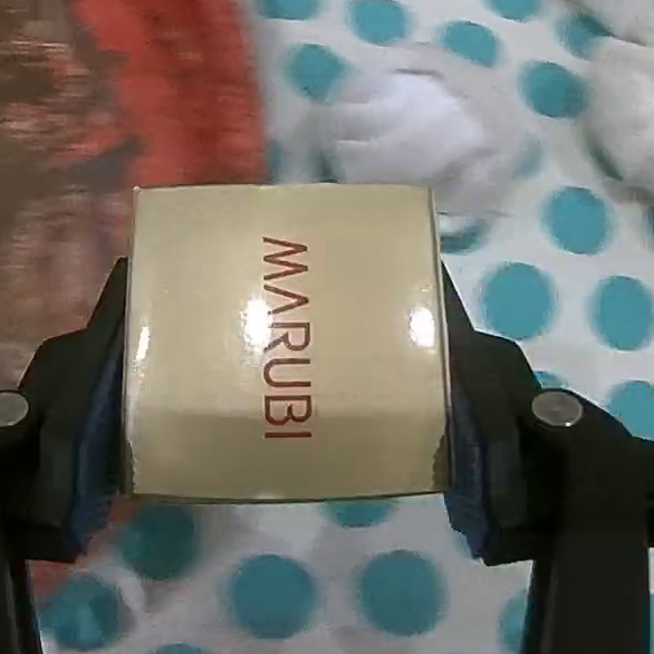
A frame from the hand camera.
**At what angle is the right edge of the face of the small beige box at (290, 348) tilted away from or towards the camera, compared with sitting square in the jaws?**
4 degrees towards the camera

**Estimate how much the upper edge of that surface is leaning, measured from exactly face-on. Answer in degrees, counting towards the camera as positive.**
-4

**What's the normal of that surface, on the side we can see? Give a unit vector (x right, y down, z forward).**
[0.01, -0.10, -0.99]

